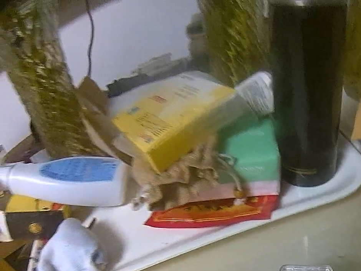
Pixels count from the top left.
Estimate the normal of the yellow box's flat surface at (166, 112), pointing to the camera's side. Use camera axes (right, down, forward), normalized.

(-0.36, -0.77, -0.52)

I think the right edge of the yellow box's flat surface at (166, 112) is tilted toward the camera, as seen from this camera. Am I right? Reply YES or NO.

YES

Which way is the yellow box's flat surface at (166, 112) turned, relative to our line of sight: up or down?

up

